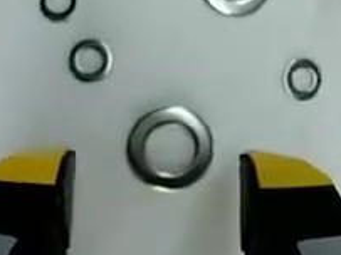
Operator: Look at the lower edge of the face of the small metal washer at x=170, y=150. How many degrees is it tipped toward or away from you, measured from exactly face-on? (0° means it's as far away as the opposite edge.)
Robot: Away by 5°.
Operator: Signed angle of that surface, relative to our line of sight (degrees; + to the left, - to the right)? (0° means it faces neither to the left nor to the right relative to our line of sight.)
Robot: -3
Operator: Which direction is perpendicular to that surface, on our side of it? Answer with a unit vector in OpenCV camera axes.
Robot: (0.06, 0.01, -1.00)
